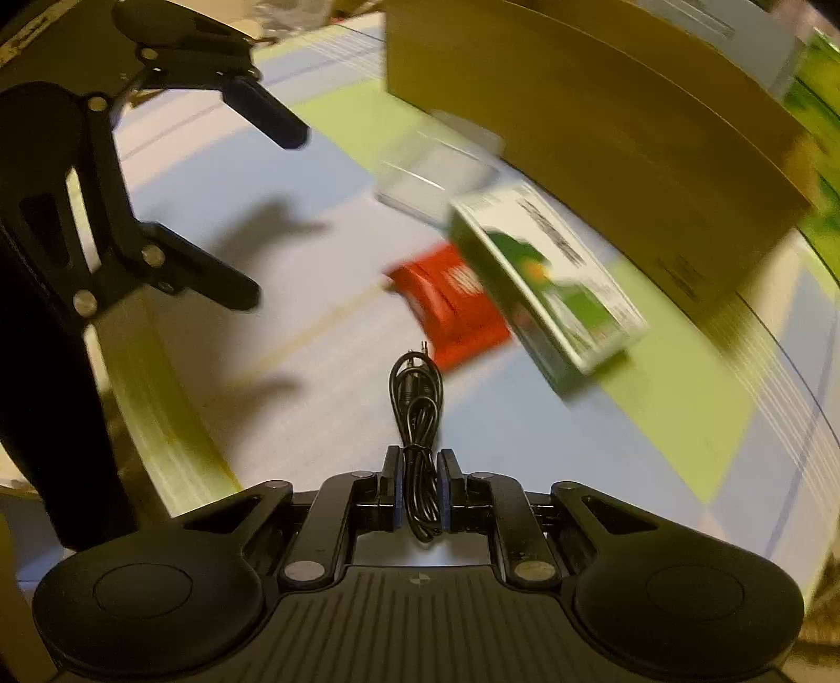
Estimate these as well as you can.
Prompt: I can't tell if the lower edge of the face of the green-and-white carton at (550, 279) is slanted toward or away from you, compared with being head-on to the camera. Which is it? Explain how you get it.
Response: Normal (right, down, forward): x=0.06, y=-0.45, z=-0.89
Result: toward

